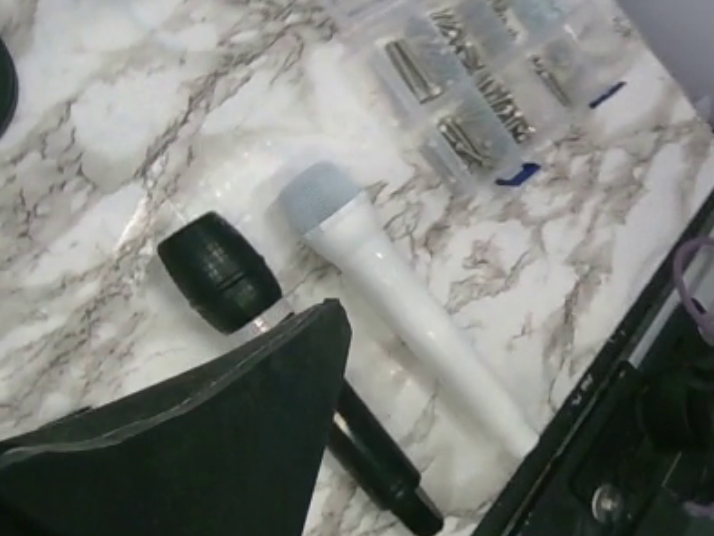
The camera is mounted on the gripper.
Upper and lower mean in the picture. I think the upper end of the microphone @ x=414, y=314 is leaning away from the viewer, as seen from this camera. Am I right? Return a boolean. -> False
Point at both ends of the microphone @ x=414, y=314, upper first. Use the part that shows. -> x=297, y=175 and x=529, y=450
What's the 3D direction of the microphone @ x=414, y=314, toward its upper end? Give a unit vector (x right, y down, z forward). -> (-0.62, -0.76, -0.20)
